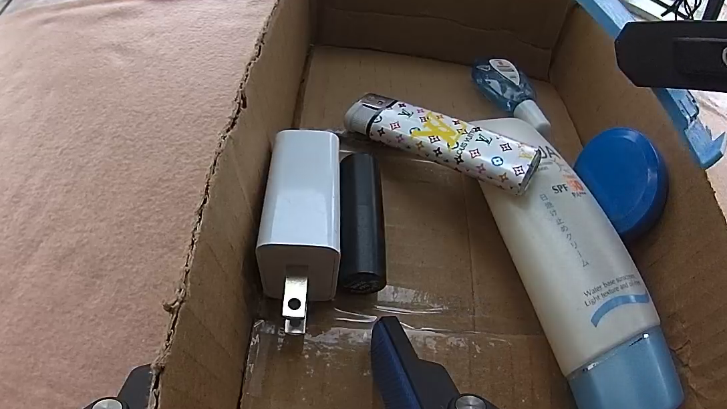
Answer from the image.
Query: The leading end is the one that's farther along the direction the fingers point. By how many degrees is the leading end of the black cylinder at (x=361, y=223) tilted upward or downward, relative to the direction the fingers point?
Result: Up by 41°.
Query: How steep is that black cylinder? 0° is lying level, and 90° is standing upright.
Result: 1°.
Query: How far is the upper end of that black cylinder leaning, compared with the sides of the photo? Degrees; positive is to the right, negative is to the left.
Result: -1
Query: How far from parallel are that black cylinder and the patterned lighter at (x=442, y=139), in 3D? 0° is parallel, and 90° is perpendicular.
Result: 55°.
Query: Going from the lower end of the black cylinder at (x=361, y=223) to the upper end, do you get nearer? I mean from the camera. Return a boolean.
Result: False
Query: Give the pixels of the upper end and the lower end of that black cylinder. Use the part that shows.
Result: (x=358, y=152) and (x=362, y=295)
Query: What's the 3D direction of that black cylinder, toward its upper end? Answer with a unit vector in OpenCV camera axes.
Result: (-0.03, -0.80, 0.60)
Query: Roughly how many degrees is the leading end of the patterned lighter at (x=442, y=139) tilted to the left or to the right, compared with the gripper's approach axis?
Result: Left by 48°.
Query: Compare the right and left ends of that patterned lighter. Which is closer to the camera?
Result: Right.
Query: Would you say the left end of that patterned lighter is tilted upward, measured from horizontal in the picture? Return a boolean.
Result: True
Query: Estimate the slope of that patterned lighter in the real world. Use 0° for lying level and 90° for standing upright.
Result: 13°.
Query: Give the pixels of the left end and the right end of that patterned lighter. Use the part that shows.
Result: (x=347, y=108) and (x=535, y=174)
